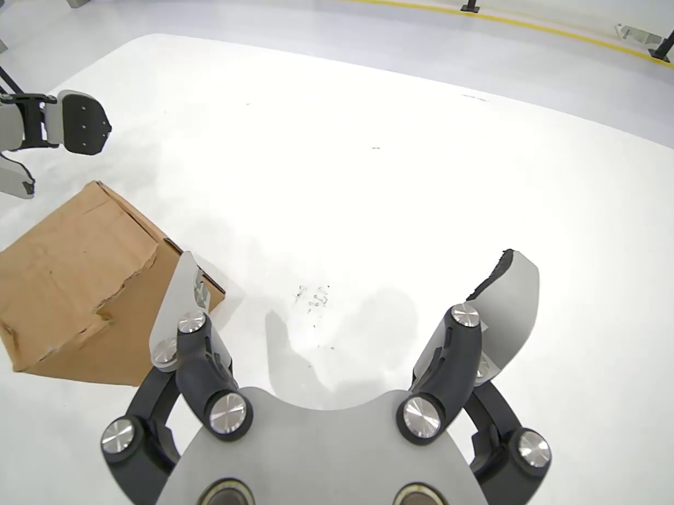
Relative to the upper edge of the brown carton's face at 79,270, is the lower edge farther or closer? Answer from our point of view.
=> closer
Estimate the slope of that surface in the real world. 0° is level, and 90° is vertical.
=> 2°
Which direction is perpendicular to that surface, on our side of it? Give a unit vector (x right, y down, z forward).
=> [-0.04, -0.46, -0.89]
